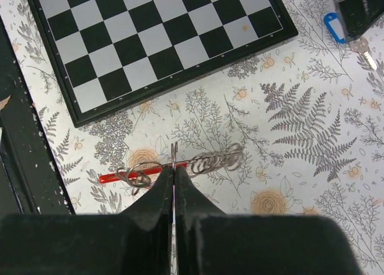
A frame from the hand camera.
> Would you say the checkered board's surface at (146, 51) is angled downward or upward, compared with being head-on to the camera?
up
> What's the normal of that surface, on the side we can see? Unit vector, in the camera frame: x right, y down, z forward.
x=0.04, y=-0.12, z=-0.99
